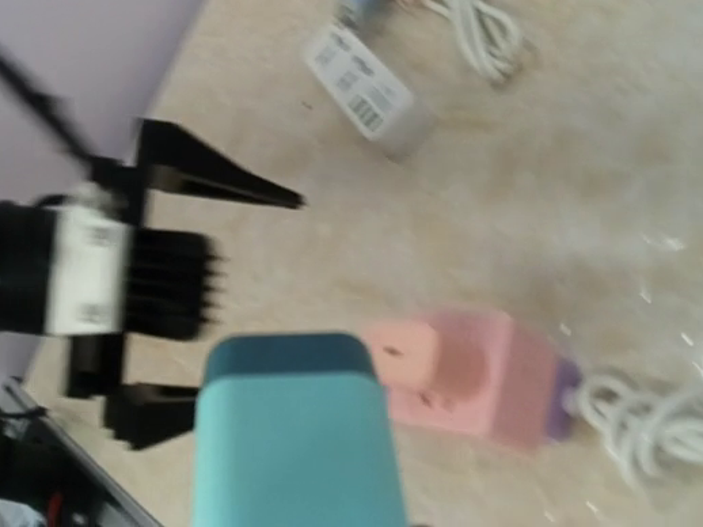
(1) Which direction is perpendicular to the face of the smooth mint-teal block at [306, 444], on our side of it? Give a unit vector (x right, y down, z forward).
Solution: x=0.15, y=-0.74, z=-0.65
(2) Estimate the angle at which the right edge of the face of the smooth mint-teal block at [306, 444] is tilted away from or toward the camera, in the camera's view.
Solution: 7 degrees away
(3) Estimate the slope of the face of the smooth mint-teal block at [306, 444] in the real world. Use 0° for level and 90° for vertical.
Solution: 50 degrees
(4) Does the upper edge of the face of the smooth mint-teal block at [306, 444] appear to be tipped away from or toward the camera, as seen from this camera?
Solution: Away
